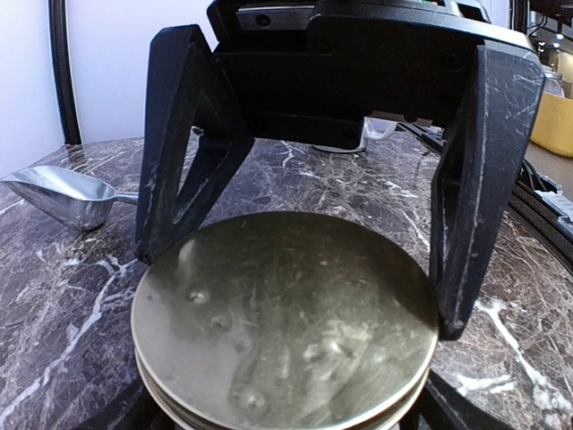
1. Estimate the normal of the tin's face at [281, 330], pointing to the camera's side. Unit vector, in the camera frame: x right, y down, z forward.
x=-0.02, y=-0.83, z=-0.55
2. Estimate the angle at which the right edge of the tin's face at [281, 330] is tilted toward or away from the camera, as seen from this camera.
2° toward the camera
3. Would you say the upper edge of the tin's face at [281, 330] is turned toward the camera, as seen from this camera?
No
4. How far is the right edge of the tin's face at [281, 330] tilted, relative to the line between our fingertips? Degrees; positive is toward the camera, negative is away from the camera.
1
